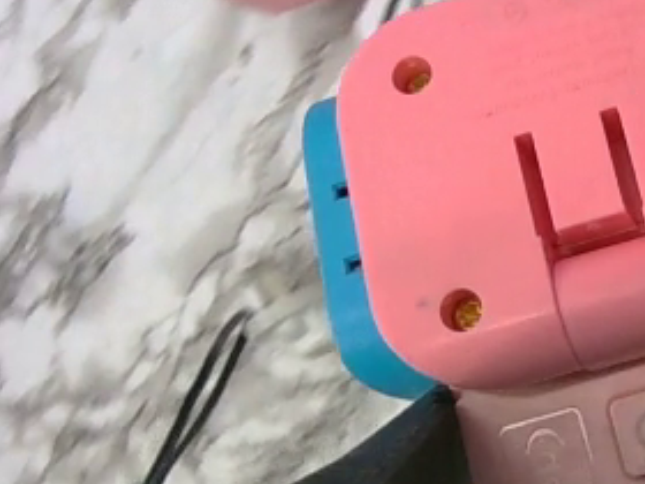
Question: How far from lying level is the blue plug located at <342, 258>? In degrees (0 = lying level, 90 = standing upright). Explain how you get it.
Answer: Ends: upper <309, 103>; lower <374, 409>
Axis, lower to upper (right, down, forward): x=-0.17, y=-0.92, z=0.35
Up: x=-0.76, y=-0.06, z=-0.64
Result: 2°

